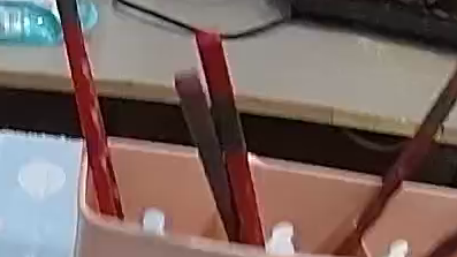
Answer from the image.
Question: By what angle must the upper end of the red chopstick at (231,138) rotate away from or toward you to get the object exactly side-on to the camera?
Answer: Turn it 34° away from me

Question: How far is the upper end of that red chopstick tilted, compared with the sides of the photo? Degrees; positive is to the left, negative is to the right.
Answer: 13

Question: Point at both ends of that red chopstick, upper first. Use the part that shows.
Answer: (205,29) and (254,247)

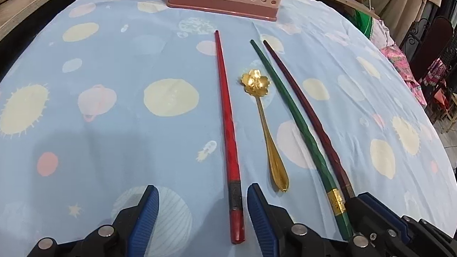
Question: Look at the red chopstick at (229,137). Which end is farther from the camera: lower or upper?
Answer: The upper end

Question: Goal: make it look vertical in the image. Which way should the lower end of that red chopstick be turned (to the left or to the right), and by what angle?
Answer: Turn it 6° to the left

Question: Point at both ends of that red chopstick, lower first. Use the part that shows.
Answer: (238,244) and (216,30)

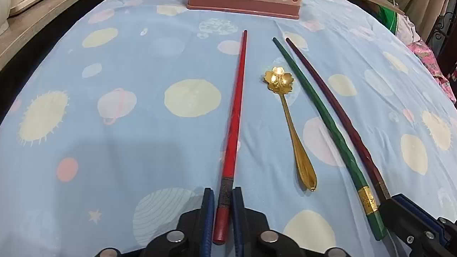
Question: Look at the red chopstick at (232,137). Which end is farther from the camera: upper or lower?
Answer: The upper end

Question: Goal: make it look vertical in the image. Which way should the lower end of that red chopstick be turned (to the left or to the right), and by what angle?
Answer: Turn it 7° to the right

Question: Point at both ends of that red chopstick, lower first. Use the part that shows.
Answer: (218,244) and (245,30)

